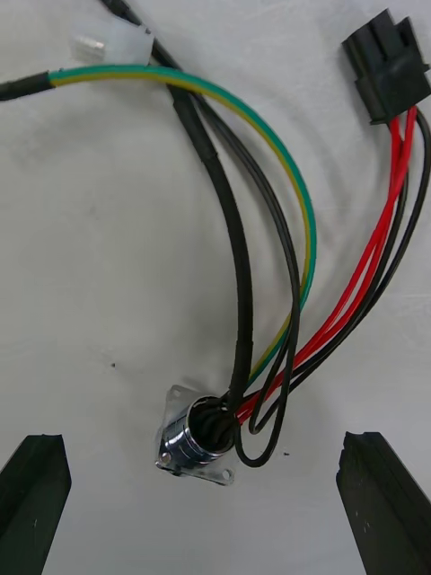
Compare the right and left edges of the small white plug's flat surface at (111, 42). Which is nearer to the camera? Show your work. Normal (right, down, forward): (-0.09, 0.36, -0.93)
Result: The right edge.
